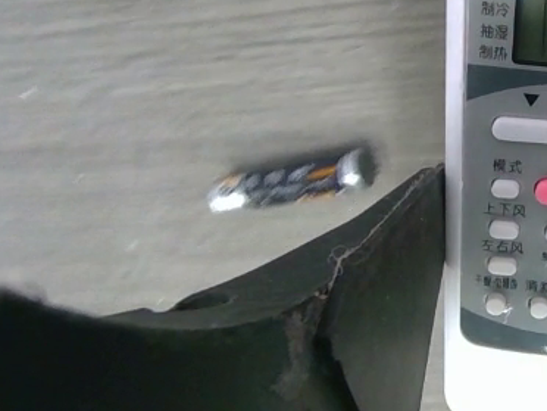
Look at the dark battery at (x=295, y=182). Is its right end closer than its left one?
yes

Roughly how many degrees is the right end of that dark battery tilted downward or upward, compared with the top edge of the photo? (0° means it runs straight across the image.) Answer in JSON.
{"direction": "up", "degrees": 11}

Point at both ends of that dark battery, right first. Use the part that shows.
(x=376, y=166) and (x=207, y=199)

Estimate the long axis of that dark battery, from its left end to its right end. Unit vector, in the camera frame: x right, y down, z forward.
x=0.79, y=-0.15, z=-0.60

